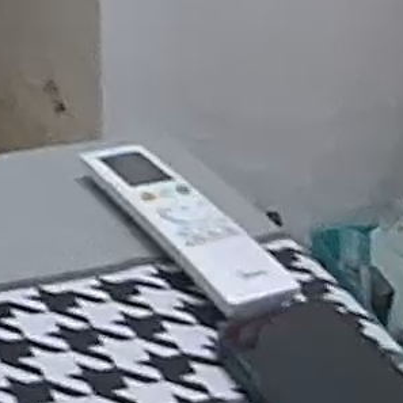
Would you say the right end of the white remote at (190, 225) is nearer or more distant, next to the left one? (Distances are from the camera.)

nearer

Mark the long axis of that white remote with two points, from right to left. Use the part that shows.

(284, 314) and (91, 141)

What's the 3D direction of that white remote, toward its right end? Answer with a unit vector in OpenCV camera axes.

x=0.55, y=0.41, z=-0.73

